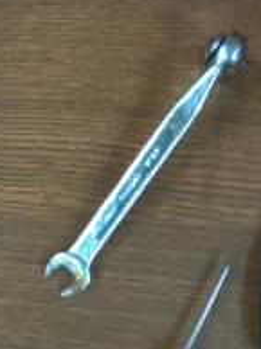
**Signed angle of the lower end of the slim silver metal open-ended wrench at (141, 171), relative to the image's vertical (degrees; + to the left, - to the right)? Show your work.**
Ends: lower (55, 289); upper (240, 35)
Result: 36

